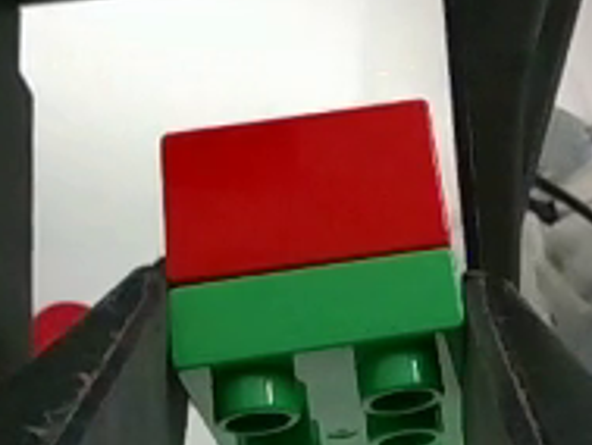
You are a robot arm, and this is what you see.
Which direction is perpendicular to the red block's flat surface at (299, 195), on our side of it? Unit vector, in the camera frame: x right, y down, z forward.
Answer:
(-0.12, -0.45, -0.88)
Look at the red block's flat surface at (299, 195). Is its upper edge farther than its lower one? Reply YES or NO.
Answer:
YES
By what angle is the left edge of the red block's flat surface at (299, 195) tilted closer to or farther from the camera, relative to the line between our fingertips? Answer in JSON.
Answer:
{"direction": "farther", "degrees": 3}
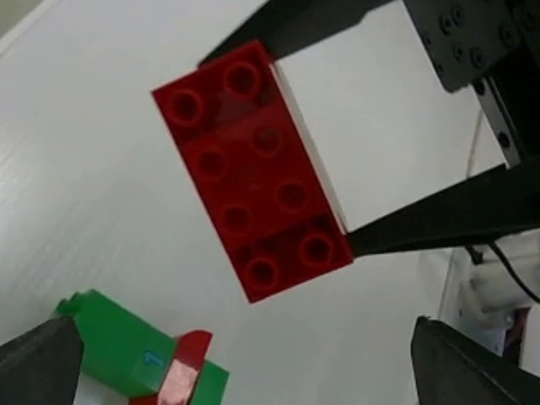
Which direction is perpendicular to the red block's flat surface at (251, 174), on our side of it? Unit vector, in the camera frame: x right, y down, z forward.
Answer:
(-0.08, 0.10, -0.99)
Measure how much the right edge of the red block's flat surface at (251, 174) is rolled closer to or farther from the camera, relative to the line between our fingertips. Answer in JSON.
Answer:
{"direction": "closer", "degrees": 5}
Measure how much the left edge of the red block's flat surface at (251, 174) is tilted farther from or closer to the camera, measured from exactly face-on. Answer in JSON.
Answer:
{"direction": "farther", "degrees": 7}
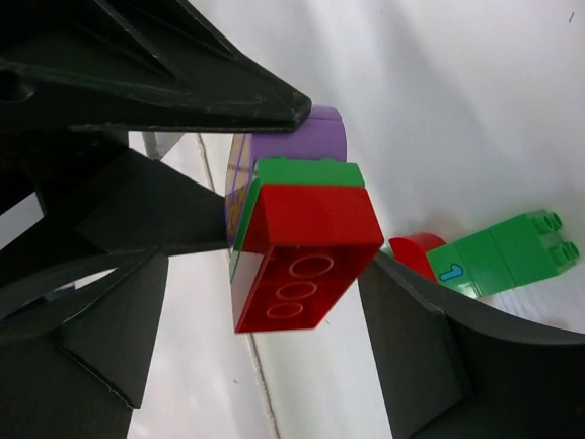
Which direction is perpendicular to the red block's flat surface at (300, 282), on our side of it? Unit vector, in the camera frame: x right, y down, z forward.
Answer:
(0.15, 0.80, -0.58)
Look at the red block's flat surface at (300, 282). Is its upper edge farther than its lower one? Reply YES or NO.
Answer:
NO
